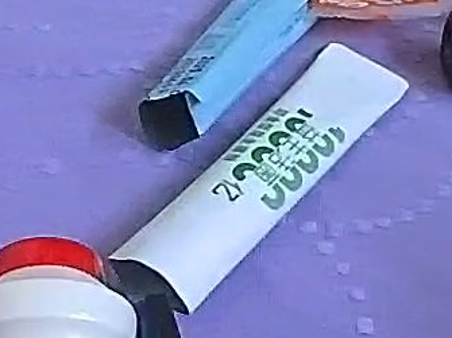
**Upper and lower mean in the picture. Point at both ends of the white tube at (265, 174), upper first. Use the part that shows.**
(377, 52) and (148, 292)

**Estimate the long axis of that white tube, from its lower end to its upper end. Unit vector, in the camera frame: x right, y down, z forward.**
x=0.52, y=-0.51, z=0.68

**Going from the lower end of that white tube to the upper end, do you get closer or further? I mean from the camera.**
further

